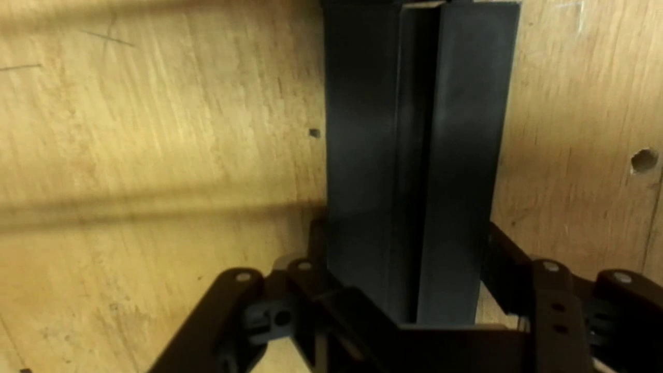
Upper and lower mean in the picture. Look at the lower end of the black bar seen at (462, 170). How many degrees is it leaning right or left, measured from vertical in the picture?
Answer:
7 degrees left
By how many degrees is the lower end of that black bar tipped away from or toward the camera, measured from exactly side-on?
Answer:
20 degrees away from the camera
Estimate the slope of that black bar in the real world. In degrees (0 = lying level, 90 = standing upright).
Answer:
0 degrees
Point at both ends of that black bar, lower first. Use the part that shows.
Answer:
(443, 328) and (481, 1)
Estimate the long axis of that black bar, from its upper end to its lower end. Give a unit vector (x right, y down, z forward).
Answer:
x=0.01, y=0.94, z=0.35
